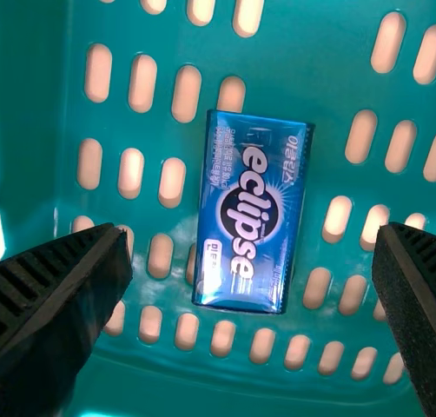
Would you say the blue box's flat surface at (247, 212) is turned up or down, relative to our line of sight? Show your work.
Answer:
Normal (right, down, forward): x=-0.15, y=0.25, z=-0.96
Result: down
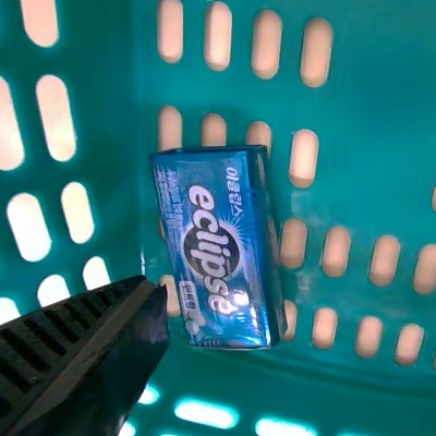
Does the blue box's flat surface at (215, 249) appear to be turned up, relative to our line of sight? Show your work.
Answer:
Normal (right, down, forward): x=-0.38, y=0.27, z=-0.88
Result: no
